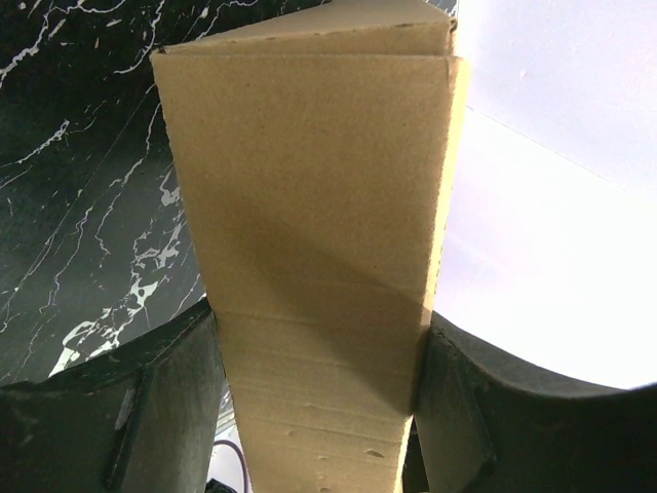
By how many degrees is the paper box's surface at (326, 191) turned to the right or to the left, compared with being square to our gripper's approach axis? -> 13 degrees left
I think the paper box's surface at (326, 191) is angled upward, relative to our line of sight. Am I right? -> Nope
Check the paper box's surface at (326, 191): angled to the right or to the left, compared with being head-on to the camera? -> Left
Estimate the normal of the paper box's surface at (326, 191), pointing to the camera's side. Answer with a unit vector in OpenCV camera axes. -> x=-0.20, y=0.53, z=-0.82
